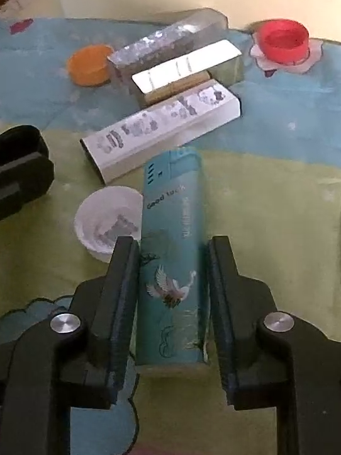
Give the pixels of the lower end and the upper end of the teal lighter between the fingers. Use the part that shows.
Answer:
(169, 373) and (175, 147)
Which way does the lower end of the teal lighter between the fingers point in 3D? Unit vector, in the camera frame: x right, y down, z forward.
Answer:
[-0.03, 0.84, -0.54]
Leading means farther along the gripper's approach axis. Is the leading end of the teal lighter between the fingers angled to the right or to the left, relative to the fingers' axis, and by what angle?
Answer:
1 deg to the right
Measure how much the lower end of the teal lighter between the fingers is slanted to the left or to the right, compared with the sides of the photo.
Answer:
2 deg to the left
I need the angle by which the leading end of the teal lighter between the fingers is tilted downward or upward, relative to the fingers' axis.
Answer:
30 deg upward
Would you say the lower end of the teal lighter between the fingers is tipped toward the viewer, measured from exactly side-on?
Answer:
yes
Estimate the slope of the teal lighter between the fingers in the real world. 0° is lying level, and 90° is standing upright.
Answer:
2 deg
